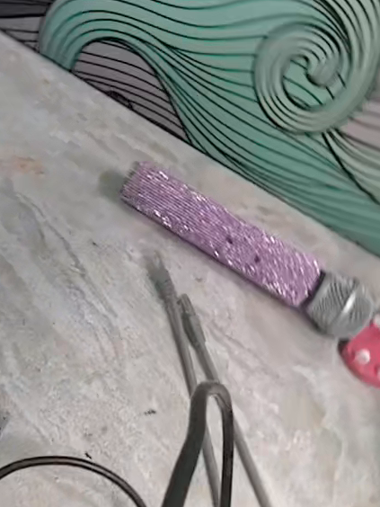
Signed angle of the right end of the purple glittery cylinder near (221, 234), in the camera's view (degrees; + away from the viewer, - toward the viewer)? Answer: -1
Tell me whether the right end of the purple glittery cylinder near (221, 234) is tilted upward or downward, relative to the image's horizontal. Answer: Downward
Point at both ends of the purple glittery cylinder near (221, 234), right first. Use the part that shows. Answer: (312, 293) and (129, 175)
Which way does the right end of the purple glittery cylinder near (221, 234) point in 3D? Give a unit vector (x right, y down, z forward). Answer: x=0.86, y=0.51, z=-0.05
